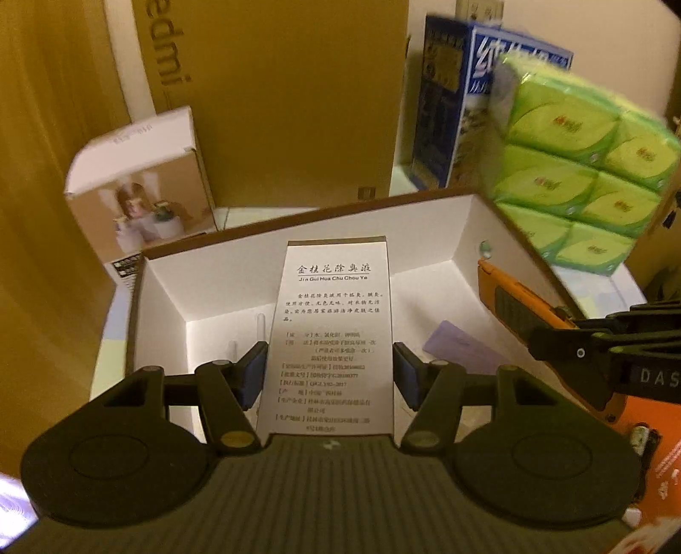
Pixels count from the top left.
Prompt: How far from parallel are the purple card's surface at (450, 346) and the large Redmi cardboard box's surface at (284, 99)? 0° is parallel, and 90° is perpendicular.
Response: 84°

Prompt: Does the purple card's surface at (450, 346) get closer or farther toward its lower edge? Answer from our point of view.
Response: closer

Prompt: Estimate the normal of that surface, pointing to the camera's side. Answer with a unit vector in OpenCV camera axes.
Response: (-0.19, -0.71, -0.68)

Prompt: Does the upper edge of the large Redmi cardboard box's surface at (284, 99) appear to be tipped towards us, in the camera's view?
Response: yes

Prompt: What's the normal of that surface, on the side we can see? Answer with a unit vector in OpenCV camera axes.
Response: (0.00, 0.77, -0.64)

